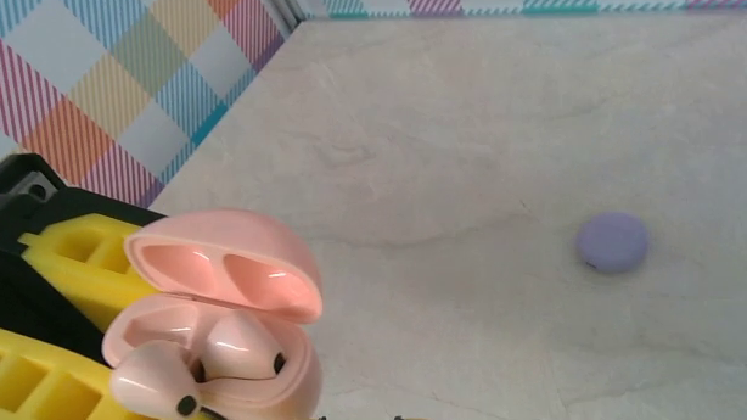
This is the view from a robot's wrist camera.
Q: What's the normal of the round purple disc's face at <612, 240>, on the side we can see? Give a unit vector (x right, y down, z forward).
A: (-0.40, -0.58, -0.71)
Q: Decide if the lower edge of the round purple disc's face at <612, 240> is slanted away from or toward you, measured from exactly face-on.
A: toward
